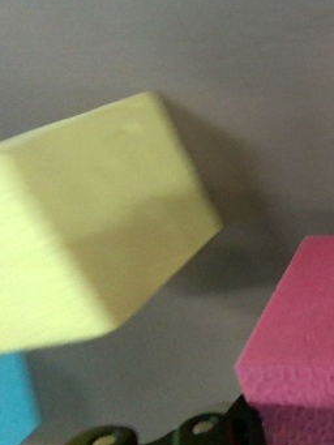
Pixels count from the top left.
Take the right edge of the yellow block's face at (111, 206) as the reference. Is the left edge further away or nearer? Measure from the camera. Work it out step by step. Normal (right, down, forward): (0.69, -0.19, -0.70)
Result: nearer
